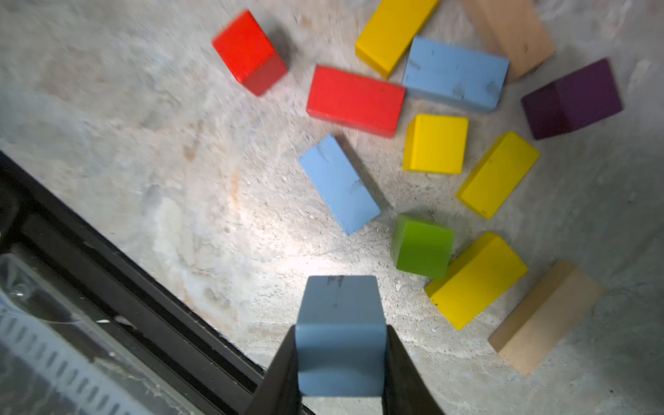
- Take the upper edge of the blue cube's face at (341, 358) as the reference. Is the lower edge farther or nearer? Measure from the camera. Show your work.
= Normal (right, down, forward): [-0.06, 0.13, -0.99]
Result: farther
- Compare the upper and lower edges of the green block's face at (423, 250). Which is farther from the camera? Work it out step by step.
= Normal (right, down, forward): [-0.11, 0.14, -0.98]
Result: the lower edge
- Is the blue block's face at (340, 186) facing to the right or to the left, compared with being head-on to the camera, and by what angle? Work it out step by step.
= Normal (right, down, forward): [-0.04, 0.09, -1.00]
Result: 0°
